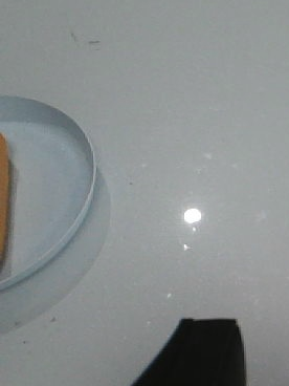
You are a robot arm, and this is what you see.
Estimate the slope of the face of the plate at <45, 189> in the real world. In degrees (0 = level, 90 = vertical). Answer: 0 degrees
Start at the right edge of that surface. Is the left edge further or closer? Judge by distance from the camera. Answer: Further
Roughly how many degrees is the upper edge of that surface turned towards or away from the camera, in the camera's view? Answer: 37 degrees away
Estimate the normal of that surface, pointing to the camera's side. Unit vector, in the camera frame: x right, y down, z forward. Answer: [-0.22, -0.56, -0.80]
